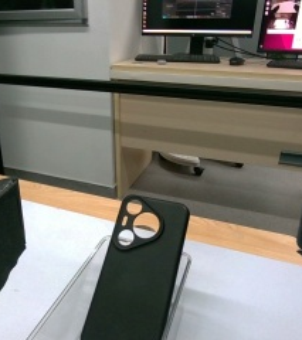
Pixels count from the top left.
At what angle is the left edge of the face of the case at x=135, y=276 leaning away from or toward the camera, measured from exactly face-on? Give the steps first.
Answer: Normal (right, down, forward): (-0.17, -0.45, -0.88)
Result: away by 12°
